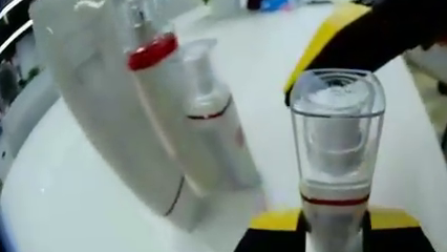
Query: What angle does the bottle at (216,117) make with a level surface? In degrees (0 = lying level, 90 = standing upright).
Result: 84°
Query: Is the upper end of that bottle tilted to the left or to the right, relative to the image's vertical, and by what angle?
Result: 22° left
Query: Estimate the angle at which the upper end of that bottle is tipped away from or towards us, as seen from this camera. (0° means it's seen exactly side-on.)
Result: 31° towards
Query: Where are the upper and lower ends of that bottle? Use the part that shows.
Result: (190,42) and (250,189)
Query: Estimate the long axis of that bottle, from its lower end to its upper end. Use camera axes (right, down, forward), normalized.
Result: [-0.34, -0.79, -0.50]
